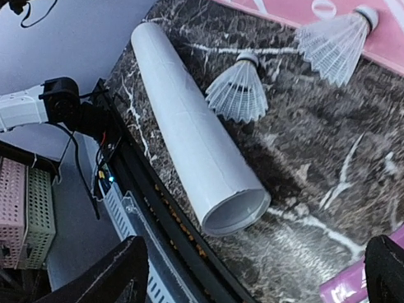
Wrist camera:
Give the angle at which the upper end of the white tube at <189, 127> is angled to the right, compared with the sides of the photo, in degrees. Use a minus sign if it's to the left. -27
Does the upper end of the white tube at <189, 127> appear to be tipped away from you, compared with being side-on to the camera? yes
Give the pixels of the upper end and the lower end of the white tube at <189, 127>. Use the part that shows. <141, 23> and <244, 227>
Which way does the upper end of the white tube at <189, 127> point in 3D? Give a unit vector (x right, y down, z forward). (-0.35, -0.68, 0.65)
